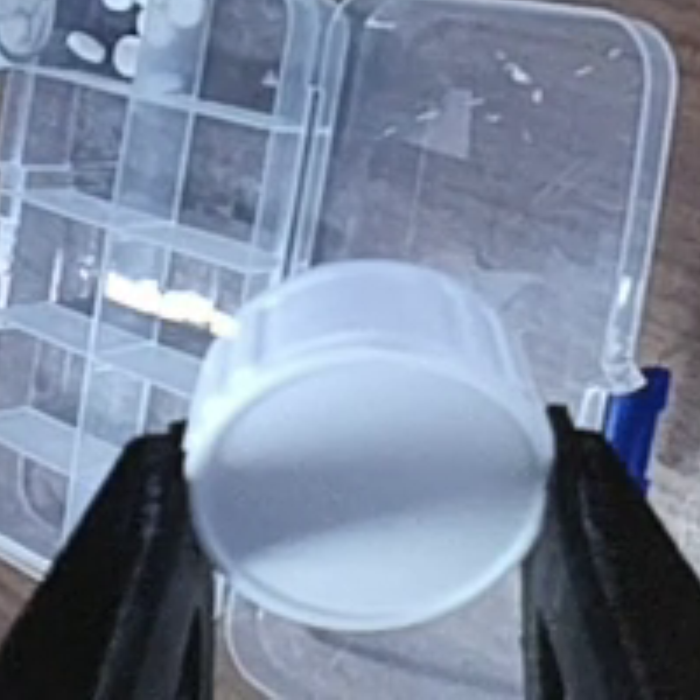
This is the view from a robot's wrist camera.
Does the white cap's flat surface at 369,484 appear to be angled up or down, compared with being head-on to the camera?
down
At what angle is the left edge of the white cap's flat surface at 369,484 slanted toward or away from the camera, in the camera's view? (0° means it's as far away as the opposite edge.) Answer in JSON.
{"direction": "toward", "degrees": 2}
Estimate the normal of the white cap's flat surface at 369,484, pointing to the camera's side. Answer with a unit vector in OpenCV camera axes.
x=0.01, y=0.48, z=-0.88
